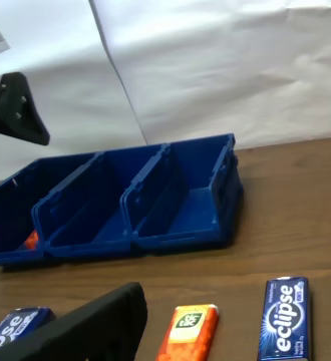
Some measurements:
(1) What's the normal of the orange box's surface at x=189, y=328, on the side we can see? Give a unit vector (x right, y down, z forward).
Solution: x=-0.28, y=-0.85, z=-0.43
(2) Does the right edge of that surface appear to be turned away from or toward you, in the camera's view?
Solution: toward me
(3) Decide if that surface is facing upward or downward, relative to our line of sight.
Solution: upward
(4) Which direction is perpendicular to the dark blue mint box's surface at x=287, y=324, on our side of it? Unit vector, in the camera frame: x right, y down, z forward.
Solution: x=-0.31, y=-0.84, z=-0.45
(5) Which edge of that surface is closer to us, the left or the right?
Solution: the right edge
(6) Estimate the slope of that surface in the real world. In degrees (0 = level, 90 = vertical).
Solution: 2 deg
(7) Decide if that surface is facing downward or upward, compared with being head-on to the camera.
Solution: upward
